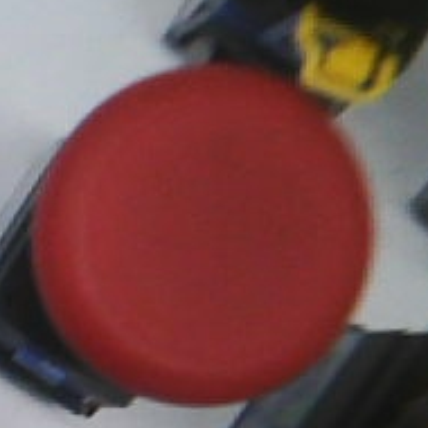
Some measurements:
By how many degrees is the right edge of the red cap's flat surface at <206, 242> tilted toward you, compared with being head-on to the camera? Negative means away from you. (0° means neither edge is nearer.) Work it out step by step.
Normal (right, down, forward): [0.36, -0.07, -0.93]
Result: -21

